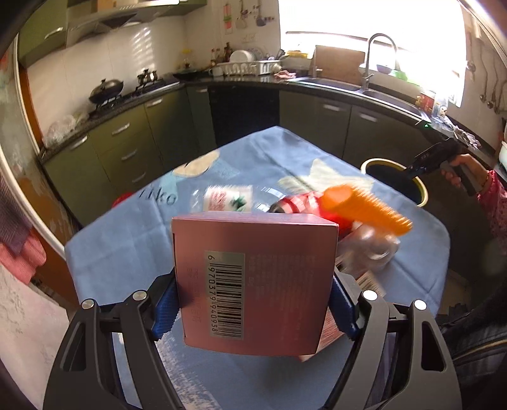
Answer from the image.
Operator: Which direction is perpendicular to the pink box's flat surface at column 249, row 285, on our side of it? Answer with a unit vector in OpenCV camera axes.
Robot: x=-0.09, y=0.05, z=-0.99
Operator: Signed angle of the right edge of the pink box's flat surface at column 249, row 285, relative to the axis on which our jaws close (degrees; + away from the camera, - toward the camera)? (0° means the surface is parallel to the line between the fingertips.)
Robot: -7
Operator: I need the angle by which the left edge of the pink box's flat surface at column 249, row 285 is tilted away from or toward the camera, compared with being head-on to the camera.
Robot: away from the camera by 7°
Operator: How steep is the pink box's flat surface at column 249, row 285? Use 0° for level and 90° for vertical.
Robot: 48°
